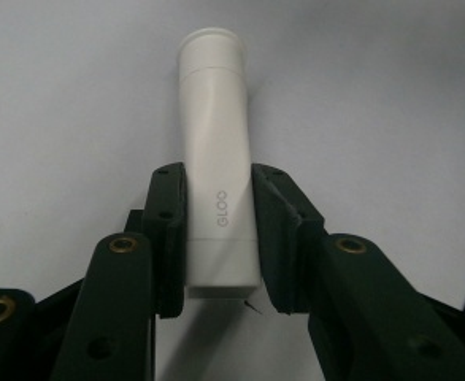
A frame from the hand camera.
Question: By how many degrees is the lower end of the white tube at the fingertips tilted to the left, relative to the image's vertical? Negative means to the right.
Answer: -4

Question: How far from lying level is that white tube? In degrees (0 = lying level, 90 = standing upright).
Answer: 11°.

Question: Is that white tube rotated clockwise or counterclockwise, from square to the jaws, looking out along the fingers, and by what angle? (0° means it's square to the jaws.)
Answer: Counterclockwise by 2°.

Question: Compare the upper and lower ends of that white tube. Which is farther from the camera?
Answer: The upper end.

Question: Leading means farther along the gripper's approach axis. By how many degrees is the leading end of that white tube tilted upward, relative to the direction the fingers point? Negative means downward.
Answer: 54

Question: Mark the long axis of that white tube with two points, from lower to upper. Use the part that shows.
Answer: x=225, y=298 and x=209, y=28

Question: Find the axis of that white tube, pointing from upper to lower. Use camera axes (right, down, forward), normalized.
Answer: x=0.07, y=0.95, z=-0.32

